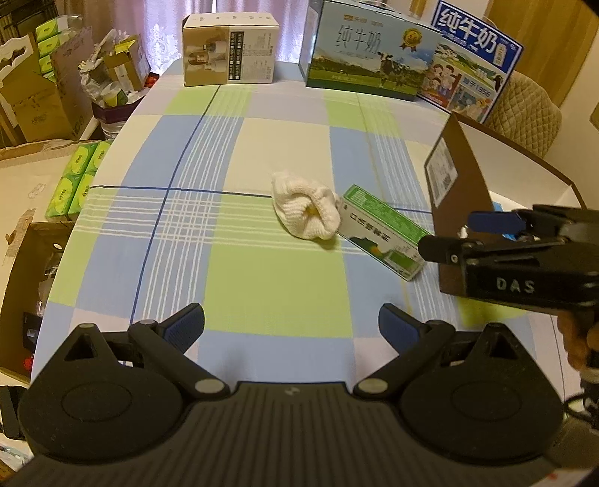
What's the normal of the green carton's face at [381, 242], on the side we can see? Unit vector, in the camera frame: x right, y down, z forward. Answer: x=-0.57, y=0.61, z=-0.54
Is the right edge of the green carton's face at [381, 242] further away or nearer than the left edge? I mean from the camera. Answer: nearer
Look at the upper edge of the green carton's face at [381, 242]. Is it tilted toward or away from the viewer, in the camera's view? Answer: toward
